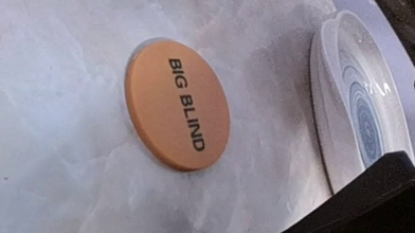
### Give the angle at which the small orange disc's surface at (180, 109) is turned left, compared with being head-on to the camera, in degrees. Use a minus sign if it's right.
-45

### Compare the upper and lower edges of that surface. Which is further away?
Upper.

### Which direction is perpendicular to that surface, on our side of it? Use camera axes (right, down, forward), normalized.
(0.73, -0.28, -0.63)

